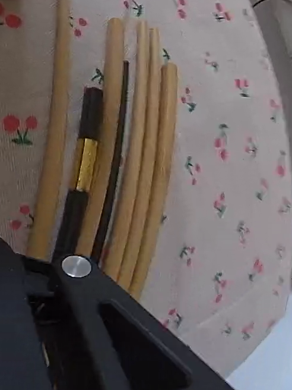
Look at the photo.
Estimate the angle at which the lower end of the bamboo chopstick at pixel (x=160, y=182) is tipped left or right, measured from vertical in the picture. 9° left
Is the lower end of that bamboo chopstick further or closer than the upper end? closer
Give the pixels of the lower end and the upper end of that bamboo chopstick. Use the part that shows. (x=132, y=299) and (x=169, y=63)
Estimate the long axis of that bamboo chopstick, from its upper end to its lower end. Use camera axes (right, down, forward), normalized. (-0.14, 0.99, -0.10)
